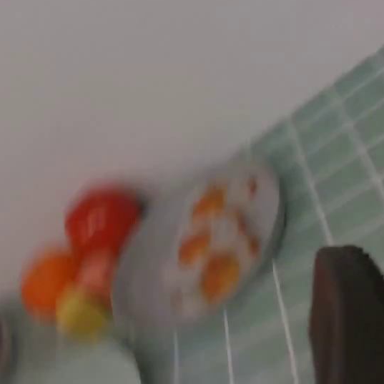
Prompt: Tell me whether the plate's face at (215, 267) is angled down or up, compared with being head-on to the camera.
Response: up

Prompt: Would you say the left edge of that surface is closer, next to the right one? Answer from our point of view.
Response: no

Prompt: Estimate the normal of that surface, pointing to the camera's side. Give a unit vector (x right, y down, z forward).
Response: x=-0.69, y=-0.56, z=-0.46

